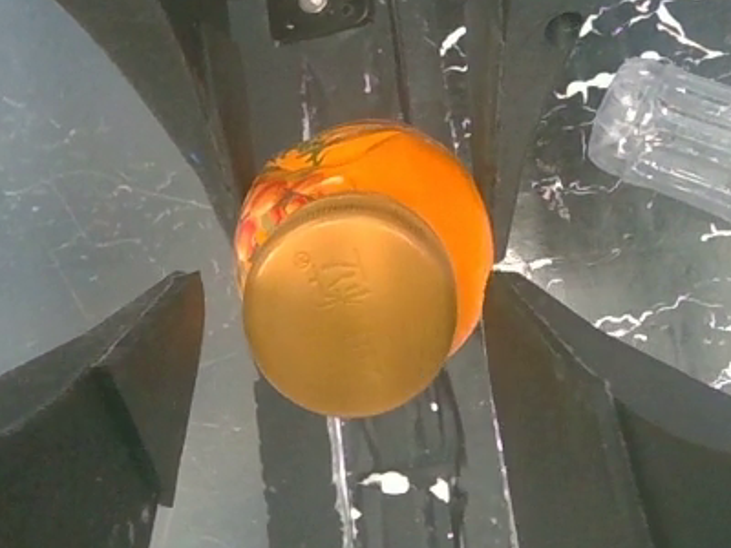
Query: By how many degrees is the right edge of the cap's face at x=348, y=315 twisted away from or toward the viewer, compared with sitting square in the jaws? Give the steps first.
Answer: Normal (right, down, forward): [-0.04, 0.21, -0.98]
Line between the fingertips: [1.00, -0.01, 0.03]
Result: Toward the viewer by 4°.
